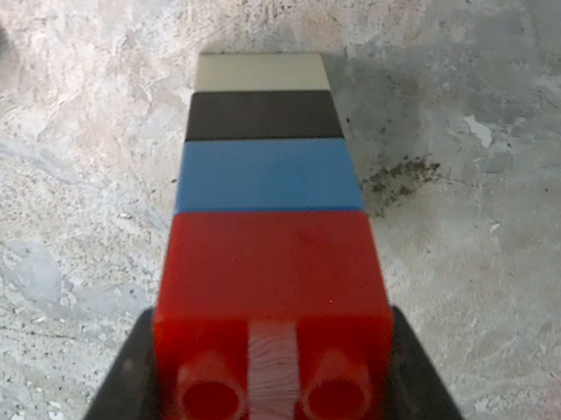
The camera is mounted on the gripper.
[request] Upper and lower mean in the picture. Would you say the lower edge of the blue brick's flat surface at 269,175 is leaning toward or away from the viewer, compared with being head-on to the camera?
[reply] toward
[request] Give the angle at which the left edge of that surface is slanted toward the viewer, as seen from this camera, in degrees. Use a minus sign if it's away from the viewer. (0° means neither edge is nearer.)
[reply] 4
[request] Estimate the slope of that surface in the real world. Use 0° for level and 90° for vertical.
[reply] 90 degrees
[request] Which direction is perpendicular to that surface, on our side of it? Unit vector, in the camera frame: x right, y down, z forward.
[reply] [0.05, -0.78, -0.62]
